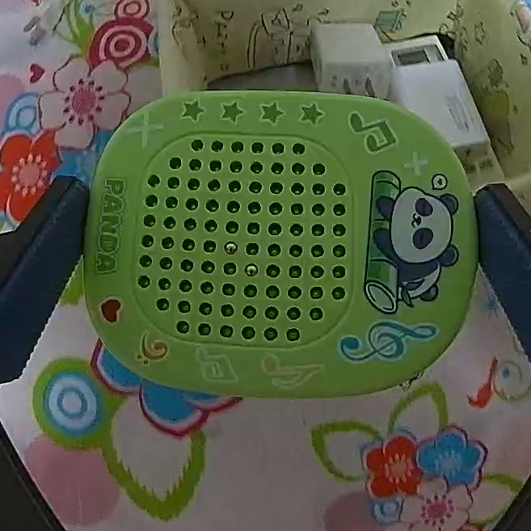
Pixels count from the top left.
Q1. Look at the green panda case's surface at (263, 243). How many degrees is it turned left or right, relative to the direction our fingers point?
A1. Left by 2 deg

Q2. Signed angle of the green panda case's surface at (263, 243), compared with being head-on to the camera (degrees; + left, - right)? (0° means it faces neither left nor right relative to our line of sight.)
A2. 2

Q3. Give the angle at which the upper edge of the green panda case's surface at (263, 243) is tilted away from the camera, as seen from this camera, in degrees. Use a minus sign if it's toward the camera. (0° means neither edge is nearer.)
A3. 6

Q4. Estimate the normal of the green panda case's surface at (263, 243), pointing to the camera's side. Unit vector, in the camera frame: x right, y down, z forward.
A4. [-0.03, -0.05, -1.00]

